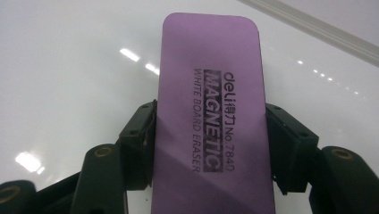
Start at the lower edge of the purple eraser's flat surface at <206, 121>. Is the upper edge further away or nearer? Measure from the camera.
Further away.
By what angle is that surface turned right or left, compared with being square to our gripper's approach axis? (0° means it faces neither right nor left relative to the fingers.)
4 degrees right.
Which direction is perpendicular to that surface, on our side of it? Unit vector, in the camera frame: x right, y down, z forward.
[0.06, -0.23, -0.97]
